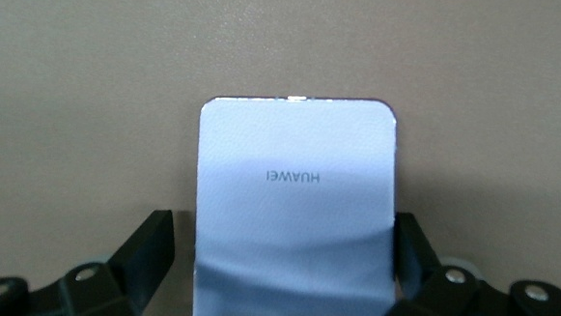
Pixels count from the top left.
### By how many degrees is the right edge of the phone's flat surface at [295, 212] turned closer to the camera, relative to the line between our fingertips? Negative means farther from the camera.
3

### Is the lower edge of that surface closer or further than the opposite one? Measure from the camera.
further

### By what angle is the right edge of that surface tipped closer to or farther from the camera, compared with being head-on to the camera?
closer by 5 deg

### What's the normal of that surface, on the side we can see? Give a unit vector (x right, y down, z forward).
(-0.13, 0.09, -0.99)

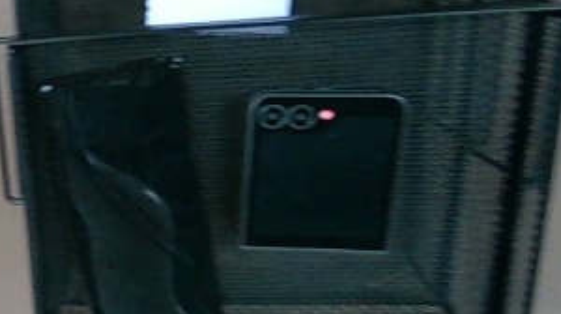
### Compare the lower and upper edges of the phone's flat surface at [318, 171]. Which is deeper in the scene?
lower

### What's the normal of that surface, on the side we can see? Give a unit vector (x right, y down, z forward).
(0.13, 0.34, -0.93)

